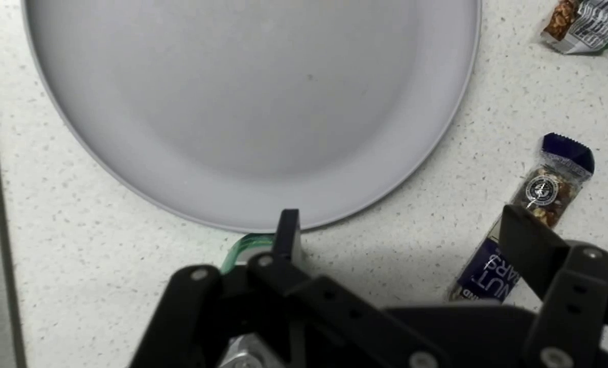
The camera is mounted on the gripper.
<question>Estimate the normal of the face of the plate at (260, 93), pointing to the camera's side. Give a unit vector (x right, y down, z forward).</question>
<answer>(0.04, 0.14, -0.99)</answer>
